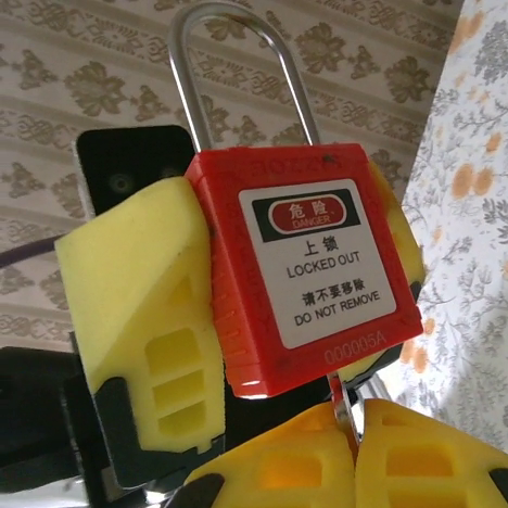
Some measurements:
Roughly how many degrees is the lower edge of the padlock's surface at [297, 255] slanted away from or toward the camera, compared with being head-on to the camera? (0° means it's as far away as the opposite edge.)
toward the camera by 20°

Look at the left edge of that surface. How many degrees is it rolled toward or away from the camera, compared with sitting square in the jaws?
toward the camera by 30°

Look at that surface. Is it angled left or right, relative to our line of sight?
right

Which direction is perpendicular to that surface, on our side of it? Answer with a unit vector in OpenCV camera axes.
[0.30, -0.31, -0.90]

